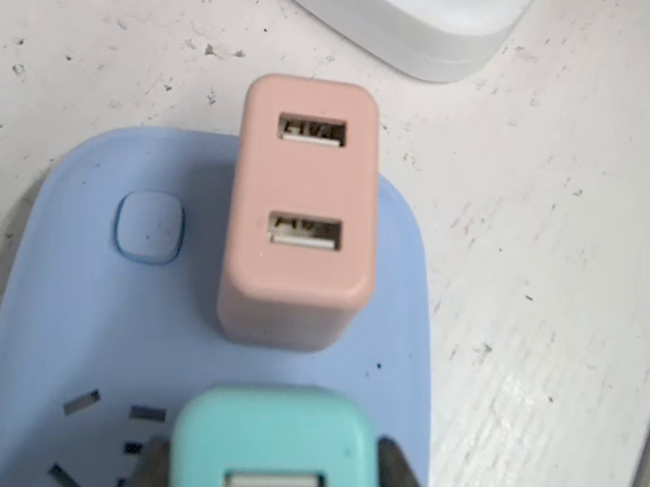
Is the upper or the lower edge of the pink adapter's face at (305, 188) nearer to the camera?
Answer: lower
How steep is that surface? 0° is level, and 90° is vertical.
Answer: 2 degrees
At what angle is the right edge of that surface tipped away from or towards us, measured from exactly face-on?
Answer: 7 degrees away
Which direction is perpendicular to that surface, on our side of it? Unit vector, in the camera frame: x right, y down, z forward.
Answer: x=0.13, y=-0.28, z=-0.95
